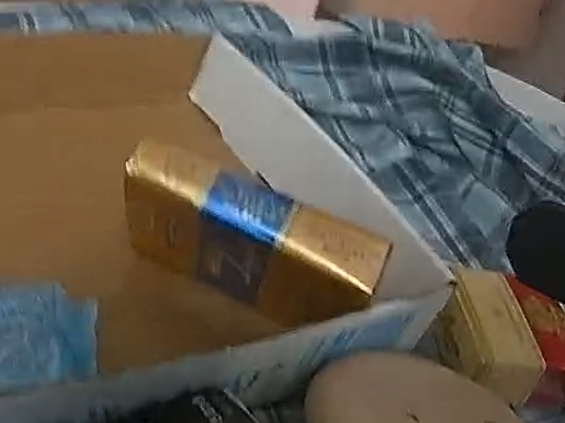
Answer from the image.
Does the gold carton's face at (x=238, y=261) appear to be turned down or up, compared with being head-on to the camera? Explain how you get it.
Normal (right, down, forward): x=-0.41, y=0.68, z=-0.61
Result: down
